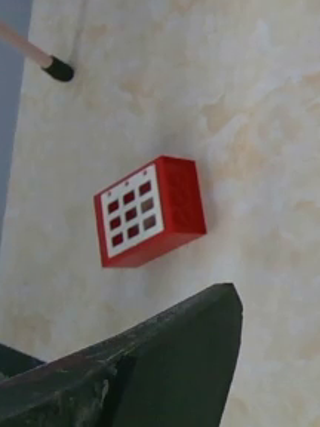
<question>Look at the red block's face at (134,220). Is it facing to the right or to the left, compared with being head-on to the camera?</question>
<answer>left</answer>
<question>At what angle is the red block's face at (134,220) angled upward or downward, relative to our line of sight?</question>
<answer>7° up</answer>
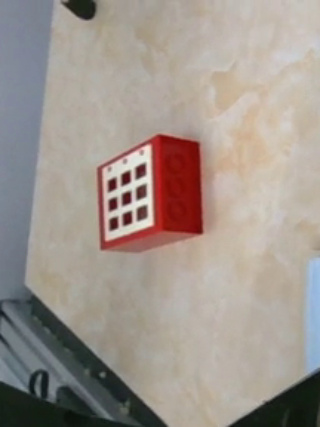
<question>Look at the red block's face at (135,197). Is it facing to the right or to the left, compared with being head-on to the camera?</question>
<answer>left</answer>
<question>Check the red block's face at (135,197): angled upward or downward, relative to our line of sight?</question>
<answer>up</answer>
